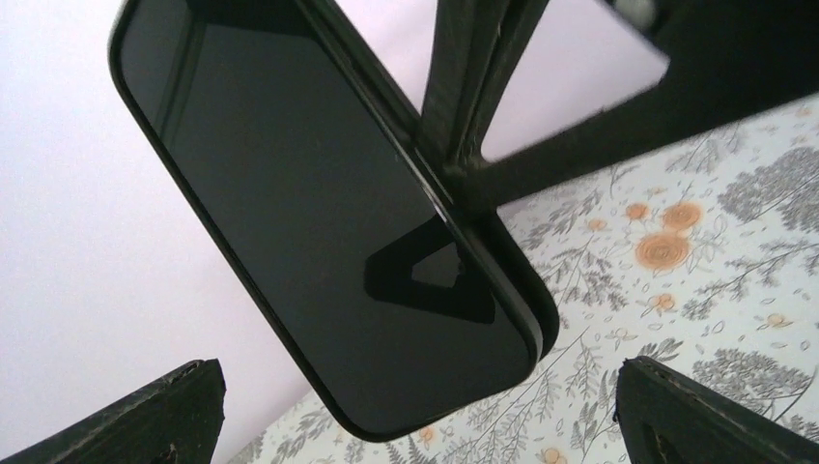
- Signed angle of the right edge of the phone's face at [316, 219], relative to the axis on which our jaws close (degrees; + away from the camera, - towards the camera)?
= -25
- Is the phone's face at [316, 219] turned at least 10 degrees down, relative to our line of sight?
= Yes.
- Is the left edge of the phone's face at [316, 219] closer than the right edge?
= No.
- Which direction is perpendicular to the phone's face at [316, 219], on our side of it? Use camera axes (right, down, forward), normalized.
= [-0.44, 0.27, -0.86]
